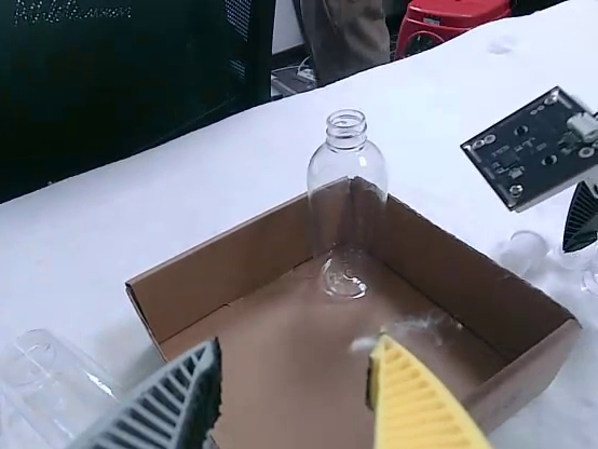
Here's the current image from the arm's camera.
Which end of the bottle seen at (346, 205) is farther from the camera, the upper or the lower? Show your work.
Ends: upper (350, 109); lower (342, 297)
Axis, lower to upper (right, down, forward): [-0.04, -0.72, -0.70]
Result: lower
